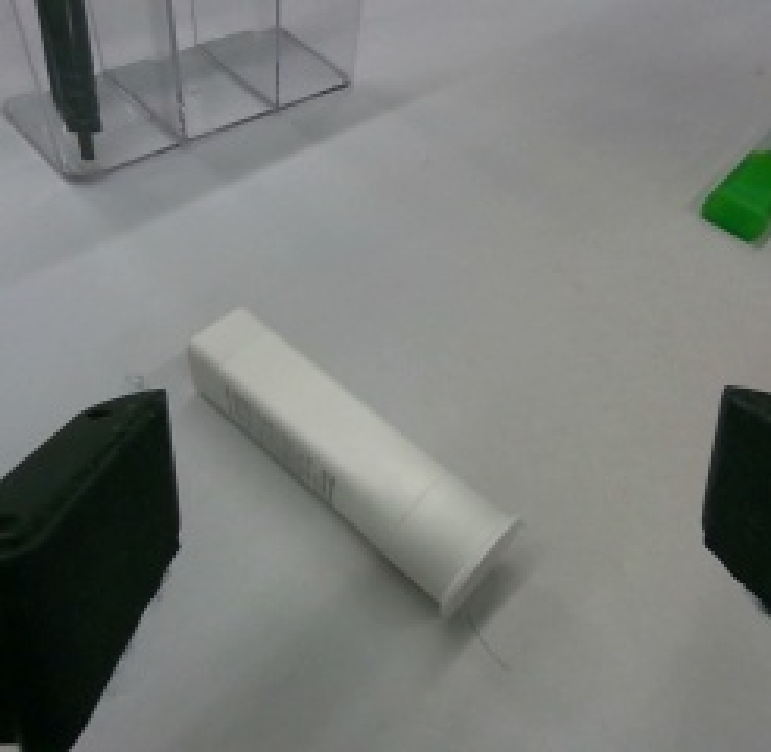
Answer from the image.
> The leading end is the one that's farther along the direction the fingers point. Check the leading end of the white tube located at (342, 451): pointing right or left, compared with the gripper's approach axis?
Left
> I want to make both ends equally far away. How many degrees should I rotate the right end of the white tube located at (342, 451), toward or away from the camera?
Turn it away from the camera by 21 degrees
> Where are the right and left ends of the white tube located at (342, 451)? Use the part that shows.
(486, 573) and (200, 332)
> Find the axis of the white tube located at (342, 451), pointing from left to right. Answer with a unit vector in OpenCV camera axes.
x=0.74, y=0.57, z=-0.35
